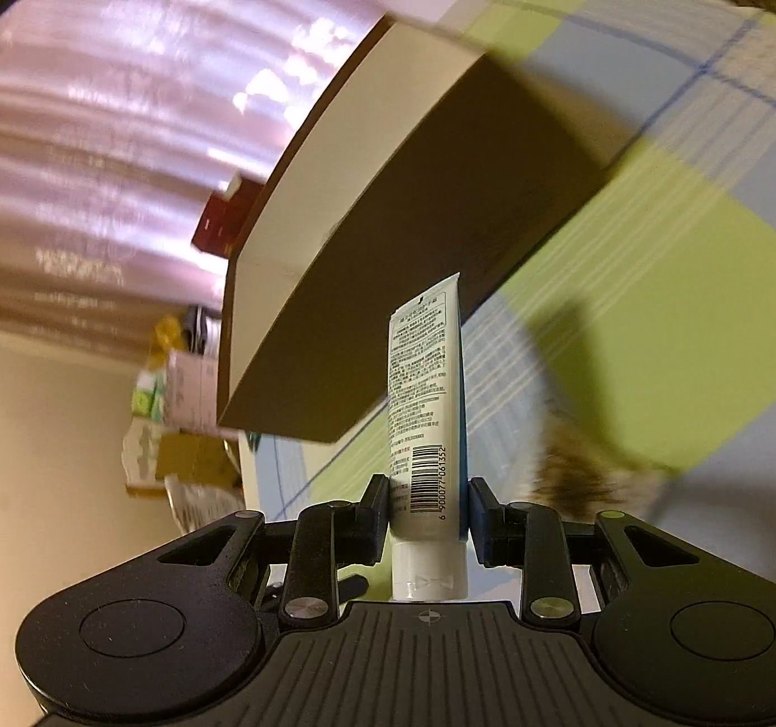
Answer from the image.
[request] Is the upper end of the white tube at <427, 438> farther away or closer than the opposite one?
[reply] Farther away.
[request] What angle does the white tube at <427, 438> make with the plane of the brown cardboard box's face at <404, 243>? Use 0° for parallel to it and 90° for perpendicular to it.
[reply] 70 degrees.
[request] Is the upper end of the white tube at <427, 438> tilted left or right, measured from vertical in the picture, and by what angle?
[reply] Left by 2 degrees.
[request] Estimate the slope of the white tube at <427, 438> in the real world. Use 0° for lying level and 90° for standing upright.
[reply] 1 degree.
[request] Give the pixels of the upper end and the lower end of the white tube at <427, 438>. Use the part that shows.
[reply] <422, 275> and <432, 600>
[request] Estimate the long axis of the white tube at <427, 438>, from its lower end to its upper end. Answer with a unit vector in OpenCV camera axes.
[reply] x=0.00, y=-0.94, z=0.34
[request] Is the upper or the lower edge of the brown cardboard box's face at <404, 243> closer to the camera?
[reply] Upper.
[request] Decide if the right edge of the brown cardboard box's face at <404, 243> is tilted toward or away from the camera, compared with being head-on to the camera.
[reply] Away.
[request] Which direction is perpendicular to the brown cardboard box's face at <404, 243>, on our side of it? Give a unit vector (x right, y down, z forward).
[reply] x=0.20, y=0.79, z=-0.58
